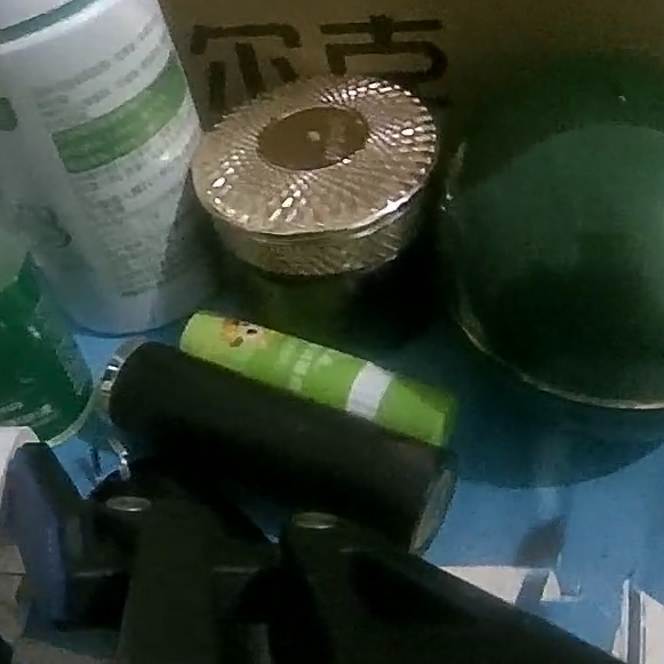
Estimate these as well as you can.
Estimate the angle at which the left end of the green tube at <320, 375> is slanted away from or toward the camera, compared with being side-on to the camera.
22° away.
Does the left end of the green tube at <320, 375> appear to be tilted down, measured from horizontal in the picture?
Nope.
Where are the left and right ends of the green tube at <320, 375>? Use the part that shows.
<185, 325> and <453, 426>
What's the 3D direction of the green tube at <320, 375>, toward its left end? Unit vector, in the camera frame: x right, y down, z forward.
[-0.88, -0.30, 0.37]
